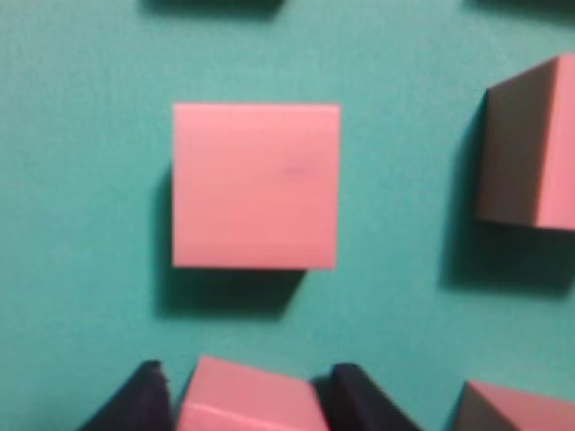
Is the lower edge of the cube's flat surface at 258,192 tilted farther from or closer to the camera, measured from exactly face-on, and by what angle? 1 degree farther from the camera
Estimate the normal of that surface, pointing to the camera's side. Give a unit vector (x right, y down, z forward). (0.02, 0.07, -1.00)
